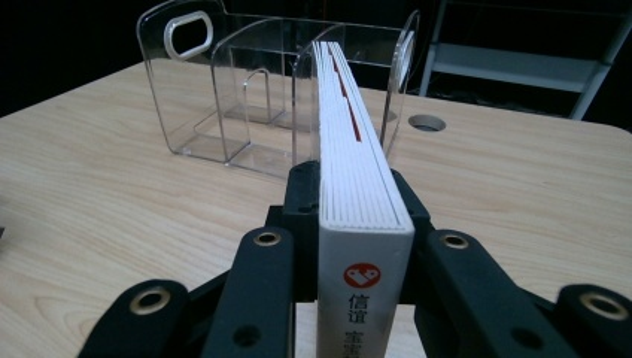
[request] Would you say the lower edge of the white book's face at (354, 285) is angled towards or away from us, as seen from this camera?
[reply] away from us
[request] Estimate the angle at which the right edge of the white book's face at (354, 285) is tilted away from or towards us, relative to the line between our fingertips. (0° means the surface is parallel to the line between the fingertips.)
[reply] 2° towards us
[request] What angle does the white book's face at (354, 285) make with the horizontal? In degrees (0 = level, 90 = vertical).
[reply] 80°
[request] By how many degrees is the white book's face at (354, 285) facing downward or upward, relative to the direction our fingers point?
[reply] 10° downward
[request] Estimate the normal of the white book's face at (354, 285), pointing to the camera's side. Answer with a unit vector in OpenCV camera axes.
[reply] x=-0.02, y=0.47, z=-0.88
